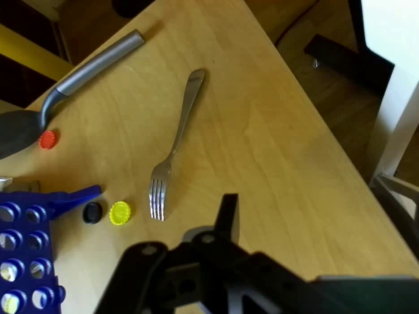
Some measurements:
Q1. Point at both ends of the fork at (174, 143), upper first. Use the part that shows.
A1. (200, 69) and (148, 218)

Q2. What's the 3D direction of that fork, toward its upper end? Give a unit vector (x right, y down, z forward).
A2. x=0.29, y=-0.93, z=0.20

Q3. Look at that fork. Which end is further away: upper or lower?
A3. Upper

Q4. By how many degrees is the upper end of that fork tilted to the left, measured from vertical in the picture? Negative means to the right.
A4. -19

